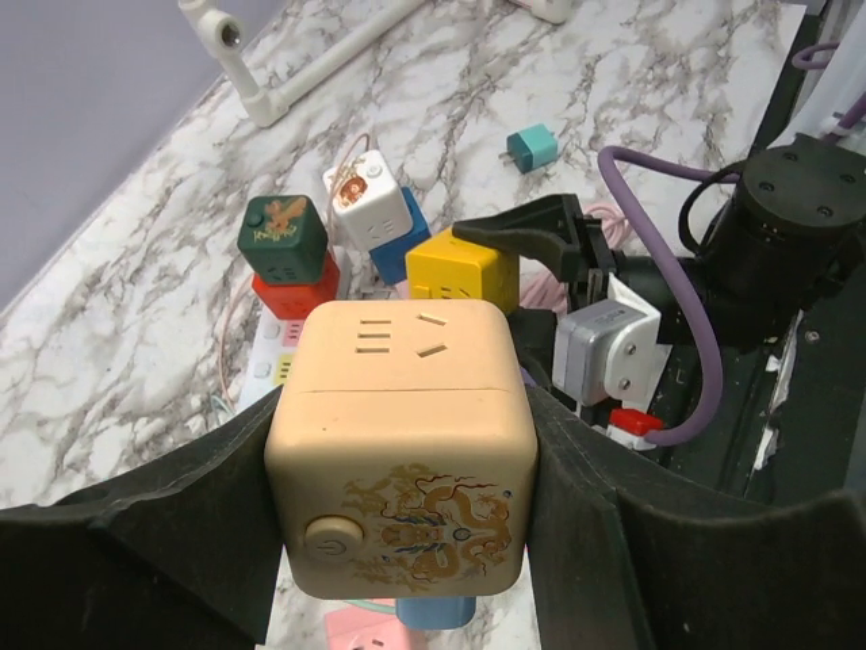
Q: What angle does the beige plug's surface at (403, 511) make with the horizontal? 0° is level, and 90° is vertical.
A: 56°
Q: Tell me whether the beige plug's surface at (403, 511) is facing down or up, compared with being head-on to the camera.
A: down
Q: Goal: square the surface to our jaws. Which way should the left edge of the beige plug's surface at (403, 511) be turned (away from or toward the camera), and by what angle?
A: turn it 1° away from the camera
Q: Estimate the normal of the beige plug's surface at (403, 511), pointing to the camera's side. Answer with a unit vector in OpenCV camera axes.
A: x=0.01, y=0.48, z=-0.88
